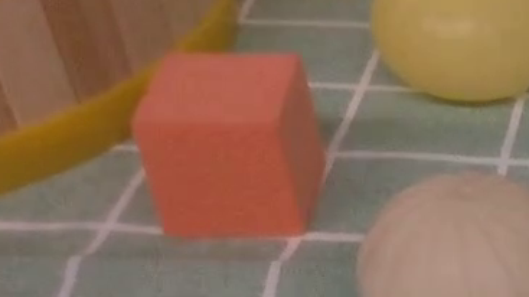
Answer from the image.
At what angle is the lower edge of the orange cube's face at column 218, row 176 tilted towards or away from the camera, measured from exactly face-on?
Away by 34°.
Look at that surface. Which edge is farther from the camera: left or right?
Left.
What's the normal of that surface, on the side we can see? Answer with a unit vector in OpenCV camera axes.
x=-0.19, y=0.53, z=-0.83
